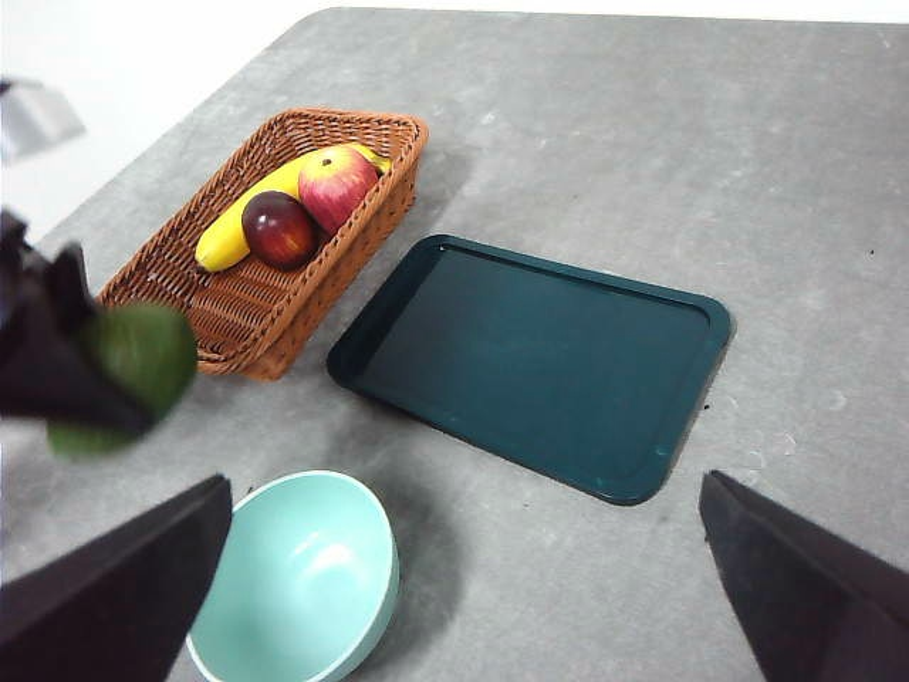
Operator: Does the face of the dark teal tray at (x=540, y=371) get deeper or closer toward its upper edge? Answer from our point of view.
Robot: deeper
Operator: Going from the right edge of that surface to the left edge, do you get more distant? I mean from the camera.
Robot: yep
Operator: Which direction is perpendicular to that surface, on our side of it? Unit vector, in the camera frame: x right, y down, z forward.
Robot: [-0.27, -0.61, -0.75]
